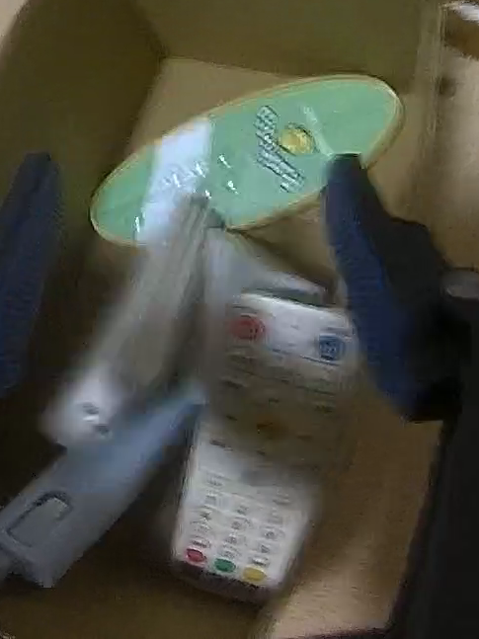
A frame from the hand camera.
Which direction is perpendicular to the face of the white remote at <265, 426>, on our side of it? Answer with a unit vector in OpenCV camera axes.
[-0.36, 0.41, -0.84]
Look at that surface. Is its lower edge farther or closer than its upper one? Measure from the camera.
Farther
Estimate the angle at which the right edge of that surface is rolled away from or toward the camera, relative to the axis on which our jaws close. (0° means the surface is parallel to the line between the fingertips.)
26 deg toward
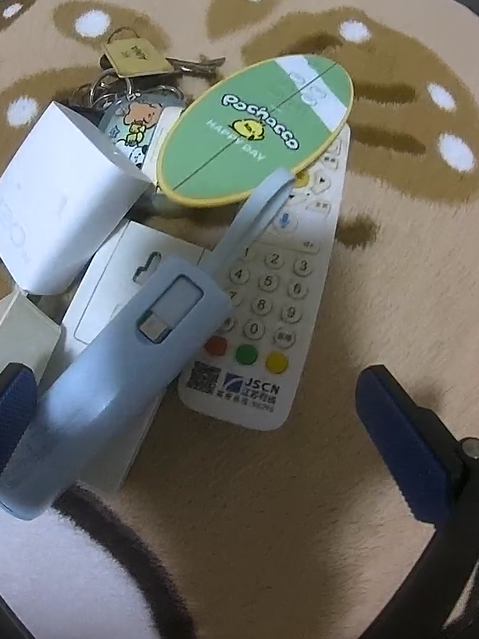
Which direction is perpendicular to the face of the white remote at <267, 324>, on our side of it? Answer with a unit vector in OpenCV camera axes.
[-0.07, -0.25, -0.96]
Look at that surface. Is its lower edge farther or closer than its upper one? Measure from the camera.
Closer
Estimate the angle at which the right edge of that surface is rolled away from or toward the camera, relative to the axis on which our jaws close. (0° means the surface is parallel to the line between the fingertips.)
10 deg toward
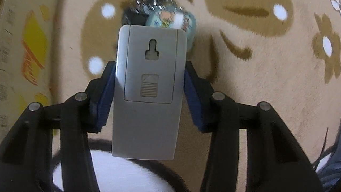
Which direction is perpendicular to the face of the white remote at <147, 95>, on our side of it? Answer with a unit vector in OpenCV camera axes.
[0.14, 0.23, -0.96]
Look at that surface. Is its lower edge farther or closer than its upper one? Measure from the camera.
Farther
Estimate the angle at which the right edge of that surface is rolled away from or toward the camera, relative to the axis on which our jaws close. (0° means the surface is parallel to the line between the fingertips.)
0 deg
